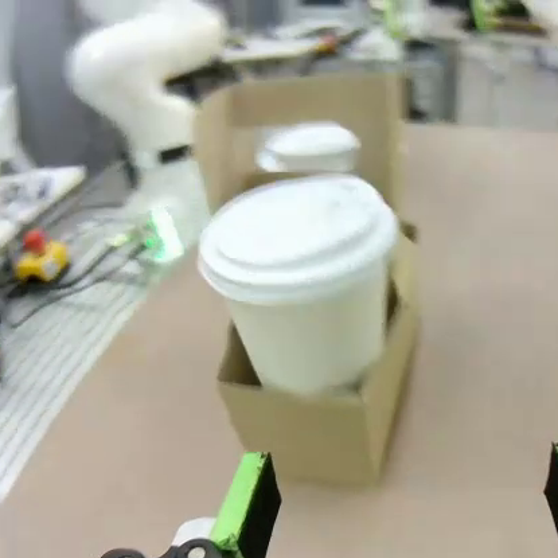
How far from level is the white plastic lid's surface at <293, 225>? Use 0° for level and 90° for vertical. 10 degrees
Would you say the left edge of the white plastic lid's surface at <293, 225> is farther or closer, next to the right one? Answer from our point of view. Farther
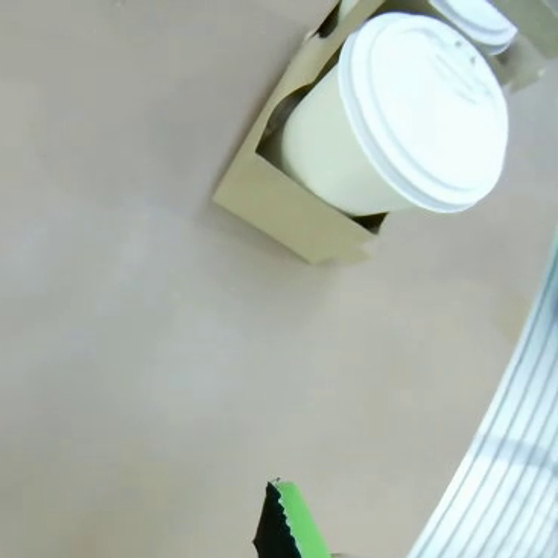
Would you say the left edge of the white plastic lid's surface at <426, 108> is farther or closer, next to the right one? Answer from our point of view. Closer
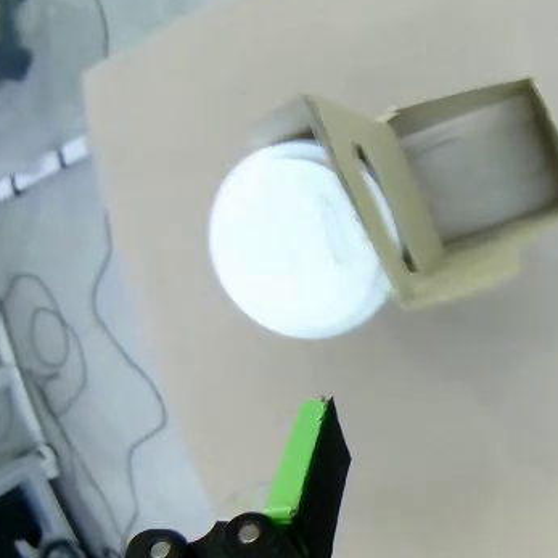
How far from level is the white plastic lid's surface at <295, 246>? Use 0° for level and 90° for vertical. 10 degrees
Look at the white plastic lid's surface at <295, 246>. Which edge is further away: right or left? The left edge
